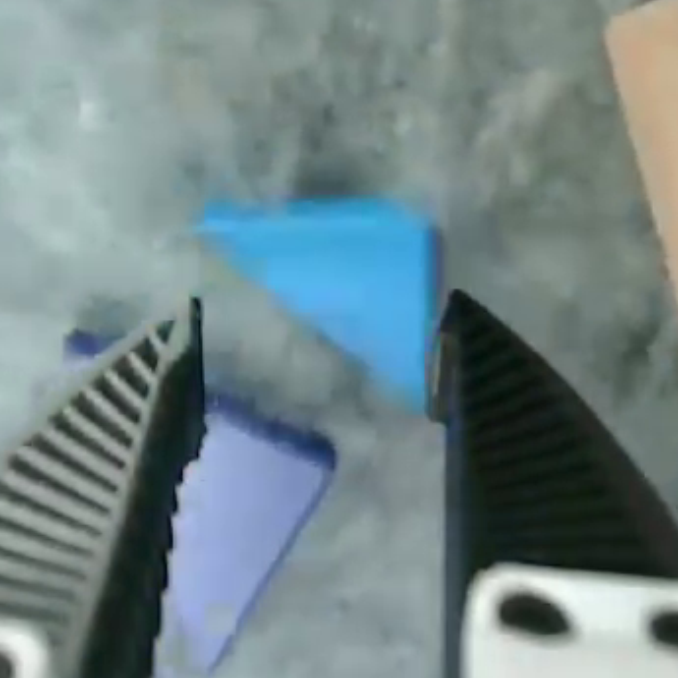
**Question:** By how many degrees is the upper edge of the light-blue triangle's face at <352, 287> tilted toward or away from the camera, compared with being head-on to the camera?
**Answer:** 30 degrees toward.

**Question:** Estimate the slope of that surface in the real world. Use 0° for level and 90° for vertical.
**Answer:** 10 degrees.

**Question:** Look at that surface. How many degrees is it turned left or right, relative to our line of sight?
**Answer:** 3 degrees left.

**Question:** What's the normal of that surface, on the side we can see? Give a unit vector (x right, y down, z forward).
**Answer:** x=-0.07, y=0.54, z=-0.84

